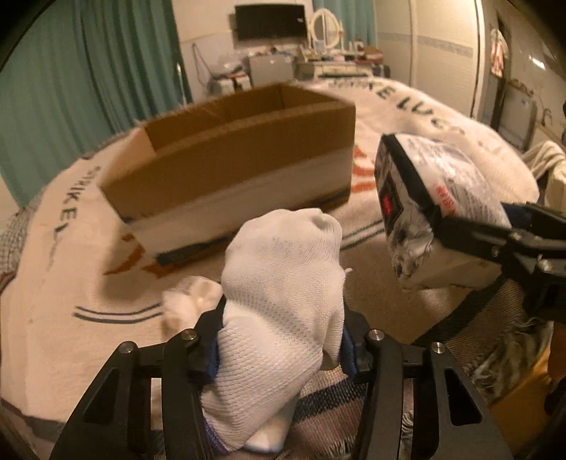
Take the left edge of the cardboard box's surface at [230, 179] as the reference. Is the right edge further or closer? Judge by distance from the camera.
further
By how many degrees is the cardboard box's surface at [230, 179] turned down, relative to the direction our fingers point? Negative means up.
28
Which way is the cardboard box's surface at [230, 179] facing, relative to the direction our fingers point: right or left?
right
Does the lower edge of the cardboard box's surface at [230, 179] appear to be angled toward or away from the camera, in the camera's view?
away
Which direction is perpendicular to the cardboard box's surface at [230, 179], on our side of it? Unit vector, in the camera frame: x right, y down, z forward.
[0.39, 0.62, -0.68]
